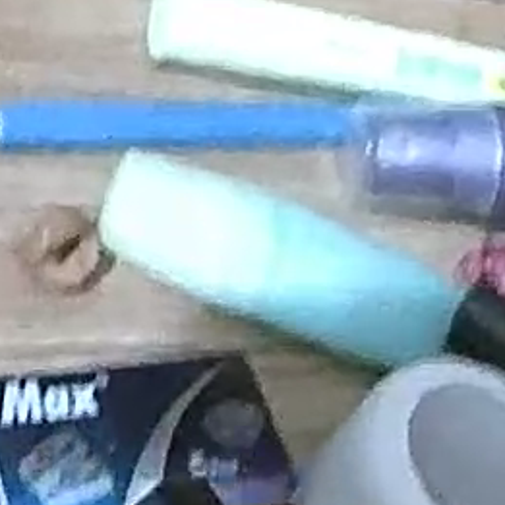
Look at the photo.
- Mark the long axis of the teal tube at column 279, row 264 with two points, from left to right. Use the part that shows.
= column 107, row 191 and column 449, row 340
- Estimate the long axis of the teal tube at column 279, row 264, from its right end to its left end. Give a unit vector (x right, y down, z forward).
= (-0.90, -0.38, -0.22)
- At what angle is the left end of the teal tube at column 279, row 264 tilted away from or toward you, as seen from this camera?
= Toward me by 14°
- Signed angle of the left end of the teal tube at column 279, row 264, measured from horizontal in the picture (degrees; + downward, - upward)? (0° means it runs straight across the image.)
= -24
